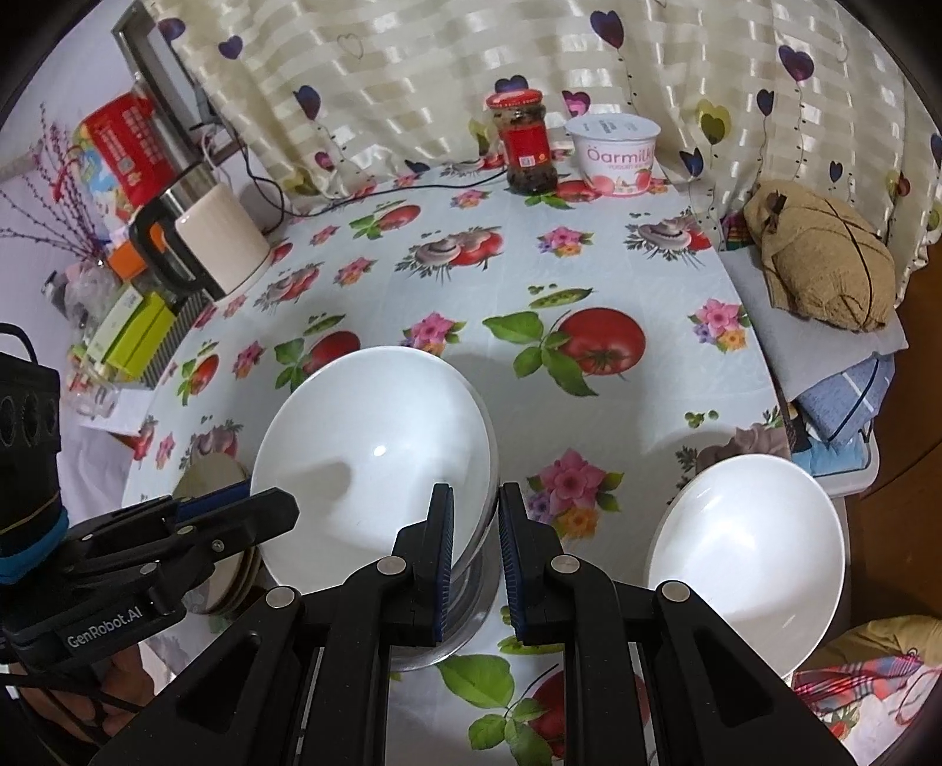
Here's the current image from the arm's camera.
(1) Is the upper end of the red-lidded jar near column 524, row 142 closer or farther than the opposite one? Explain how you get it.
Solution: Ends: upper column 513, row 90; lower column 534, row 194
Axis, lower to upper (right, down, forward): (-0.25, -0.54, -0.80)
Result: closer
